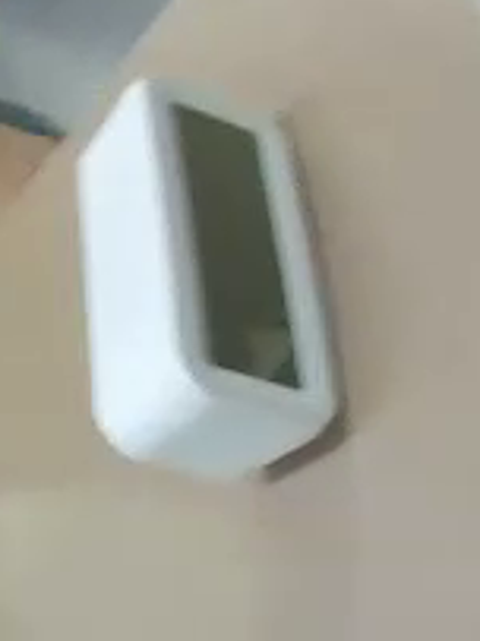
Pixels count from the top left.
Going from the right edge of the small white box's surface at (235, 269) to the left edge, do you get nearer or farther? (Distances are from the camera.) Nearer.
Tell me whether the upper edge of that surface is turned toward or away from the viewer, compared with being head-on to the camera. Away from the viewer.
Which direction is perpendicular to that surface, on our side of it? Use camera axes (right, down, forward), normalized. x=0.60, y=-0.45, z=-0.66
